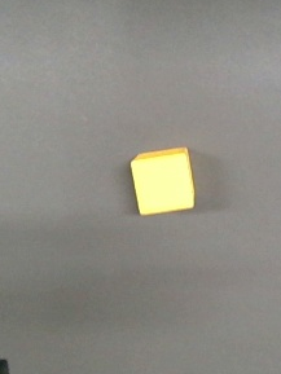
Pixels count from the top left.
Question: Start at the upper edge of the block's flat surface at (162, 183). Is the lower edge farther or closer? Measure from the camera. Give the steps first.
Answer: Normal (right, down, forward): (-0.10, 0.17, -0.98)
Result: Farther

